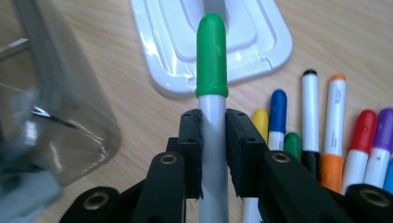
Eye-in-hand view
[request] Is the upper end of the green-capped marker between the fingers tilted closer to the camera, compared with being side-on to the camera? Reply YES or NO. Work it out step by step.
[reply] Ends: upper (x=211, y=13); lower (x=212, y=97)
Axis, lower to upper (right, down, forward): (0.00, -0.98, 0.19)
Result: NO
